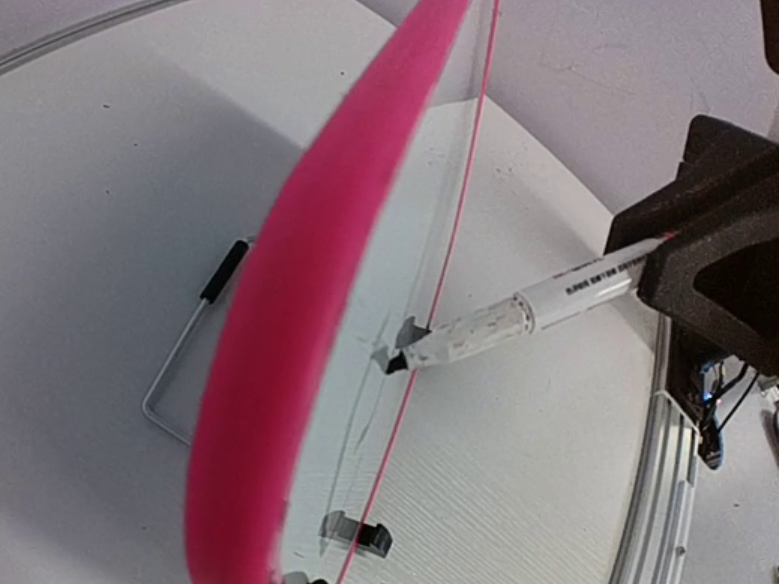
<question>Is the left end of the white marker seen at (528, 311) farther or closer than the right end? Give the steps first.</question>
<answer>Ends: left (386, 369); right (668, 250)
Axis, right to left (right, down, forward): x=-0.92, y=0.35, z=-0.16
Result: closer</answer>
